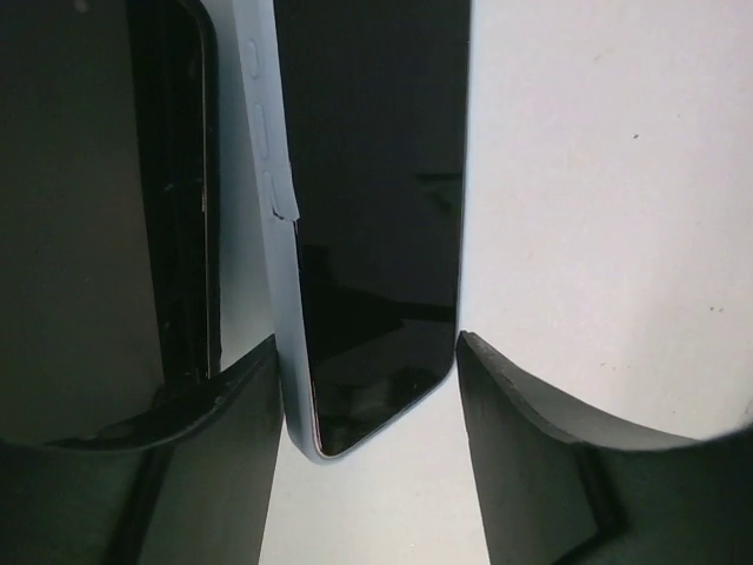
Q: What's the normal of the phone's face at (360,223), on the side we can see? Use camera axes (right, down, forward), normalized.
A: x=0.66, y=0.20, z=-0.73
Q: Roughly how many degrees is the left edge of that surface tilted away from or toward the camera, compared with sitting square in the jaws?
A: 42° toward the camera
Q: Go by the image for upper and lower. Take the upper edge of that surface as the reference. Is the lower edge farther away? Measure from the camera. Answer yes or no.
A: yes
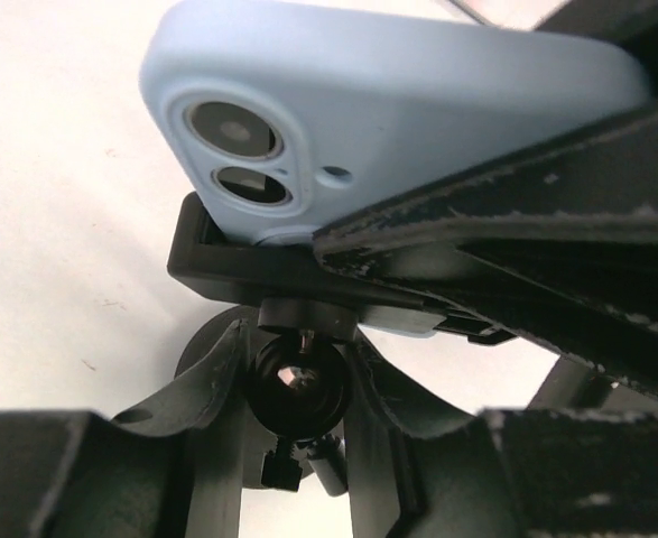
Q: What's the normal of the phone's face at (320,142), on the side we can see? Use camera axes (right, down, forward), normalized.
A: x=-0.16, y=0.93, z=-0.34
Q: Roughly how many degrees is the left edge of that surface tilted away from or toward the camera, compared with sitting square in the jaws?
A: 11° away from the camera
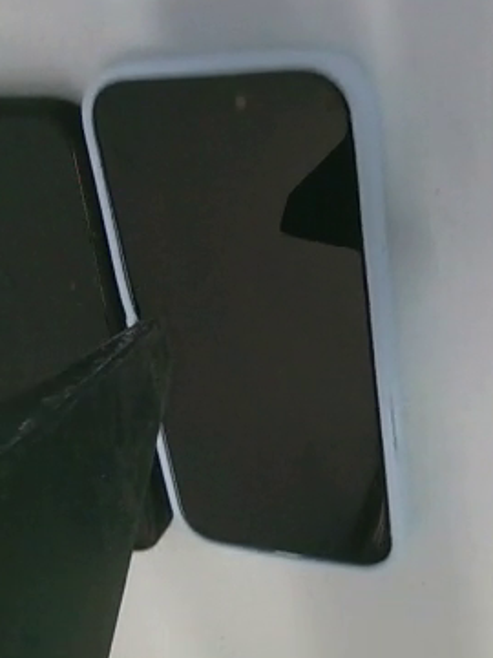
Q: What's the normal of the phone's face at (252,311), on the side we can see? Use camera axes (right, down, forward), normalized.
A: x=-0.41, y=0.46, z=-0.79
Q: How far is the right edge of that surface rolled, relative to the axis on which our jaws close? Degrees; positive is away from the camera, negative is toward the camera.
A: -17
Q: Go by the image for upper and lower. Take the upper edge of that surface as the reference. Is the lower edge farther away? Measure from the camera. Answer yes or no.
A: yes
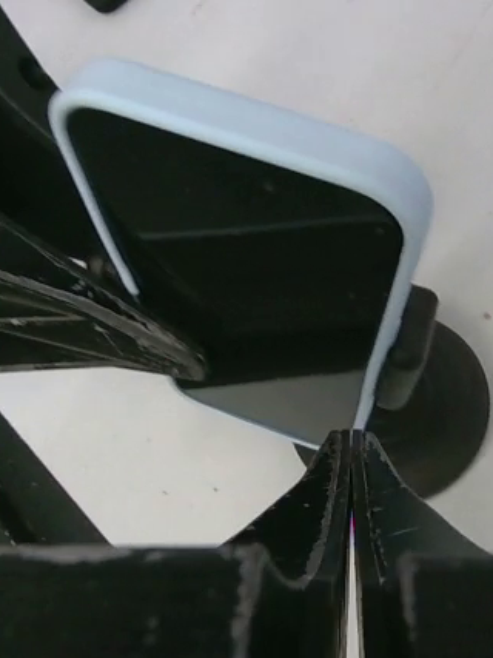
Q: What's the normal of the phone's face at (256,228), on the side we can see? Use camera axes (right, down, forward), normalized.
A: x=-0.32, y=0.85, z=-0.41
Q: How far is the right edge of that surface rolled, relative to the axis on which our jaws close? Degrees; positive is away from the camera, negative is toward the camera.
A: -15
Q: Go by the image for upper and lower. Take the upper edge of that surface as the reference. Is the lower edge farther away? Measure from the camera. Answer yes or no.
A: yes
